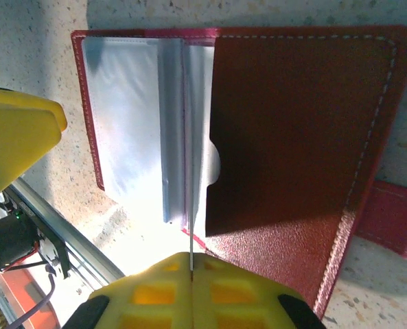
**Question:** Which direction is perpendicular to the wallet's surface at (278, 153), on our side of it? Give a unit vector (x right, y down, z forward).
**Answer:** x=-0.63, y=0.31, z=-0.71

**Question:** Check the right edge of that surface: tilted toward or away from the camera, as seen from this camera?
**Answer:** toward

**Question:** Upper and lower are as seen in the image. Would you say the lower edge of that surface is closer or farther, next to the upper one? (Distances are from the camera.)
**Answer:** farther

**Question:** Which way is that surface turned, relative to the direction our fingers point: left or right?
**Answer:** left

